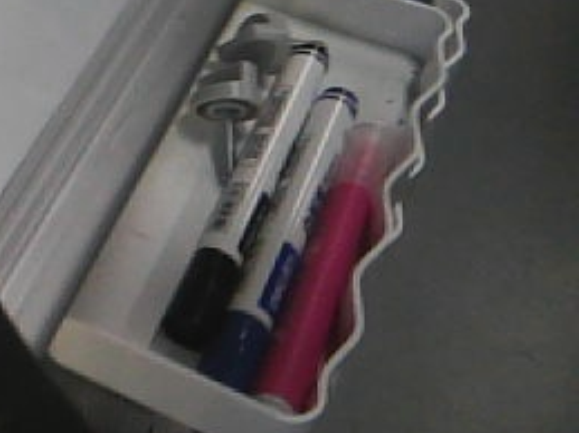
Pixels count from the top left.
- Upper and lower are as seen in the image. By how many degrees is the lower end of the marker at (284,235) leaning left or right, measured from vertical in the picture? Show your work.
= Ends: lower (226,385); upper (342,87)
Result: 21° left.
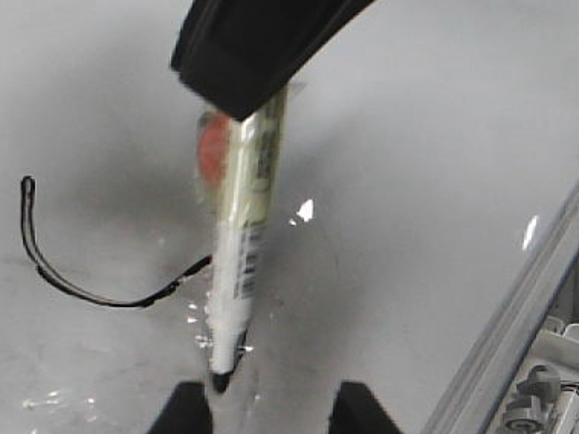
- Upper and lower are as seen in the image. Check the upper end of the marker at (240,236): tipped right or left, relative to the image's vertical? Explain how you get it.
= Ends: upper (263,83); lower (215,391)
Result: Right.
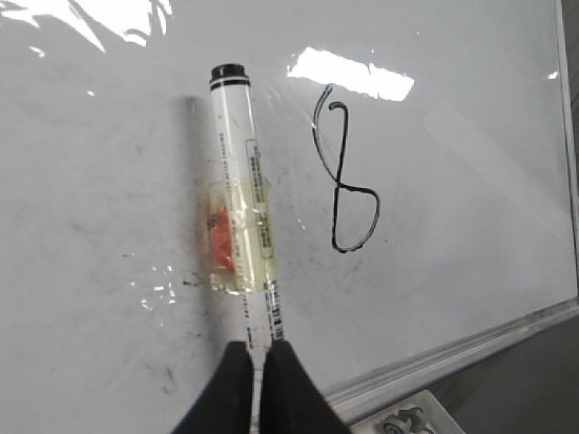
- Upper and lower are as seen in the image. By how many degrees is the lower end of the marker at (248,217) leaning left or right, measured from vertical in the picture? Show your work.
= Ends: lower (270,366); upper (226,64)
Result: 8° right.
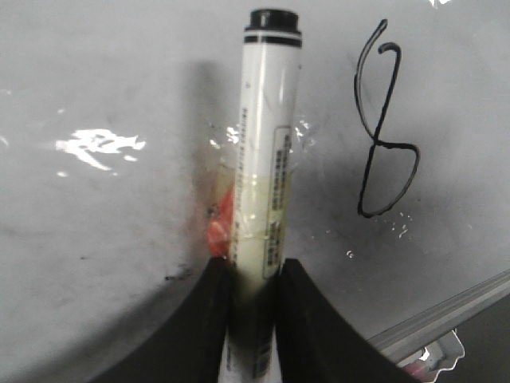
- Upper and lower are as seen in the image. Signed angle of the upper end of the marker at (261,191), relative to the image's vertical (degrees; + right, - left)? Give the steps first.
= Ends: upper (274,9); lower (248,382)
Result: 4
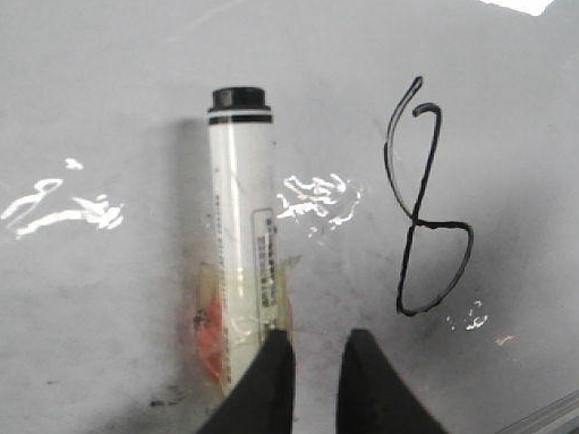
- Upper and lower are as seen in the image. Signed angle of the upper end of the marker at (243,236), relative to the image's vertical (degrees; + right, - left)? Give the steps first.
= Ends: upper (239,87); lower (247,390)
Result: -1
